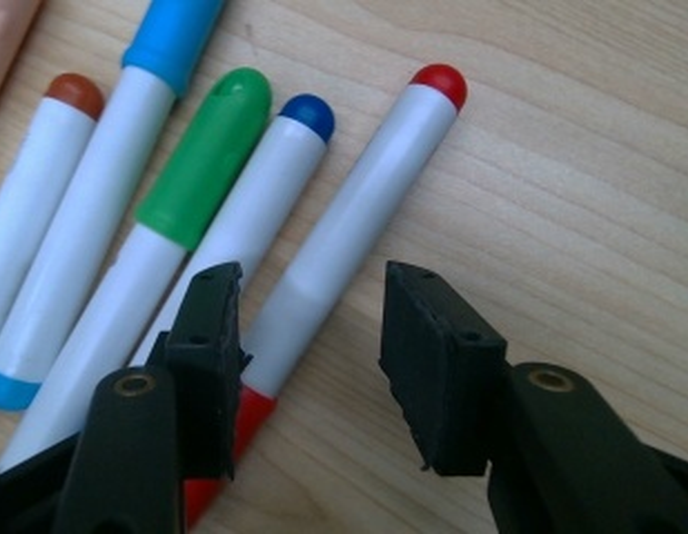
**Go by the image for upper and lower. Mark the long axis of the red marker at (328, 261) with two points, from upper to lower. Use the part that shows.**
(445, 64) and (217, 446)

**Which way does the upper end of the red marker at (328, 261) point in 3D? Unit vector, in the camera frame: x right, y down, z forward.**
x=0.50, y=-0.85, z=0.15

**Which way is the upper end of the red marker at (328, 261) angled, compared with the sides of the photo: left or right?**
right

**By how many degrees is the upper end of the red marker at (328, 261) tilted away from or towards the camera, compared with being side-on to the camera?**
away by 10 deg

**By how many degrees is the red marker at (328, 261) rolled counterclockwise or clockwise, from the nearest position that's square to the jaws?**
clockwise by 33 deg

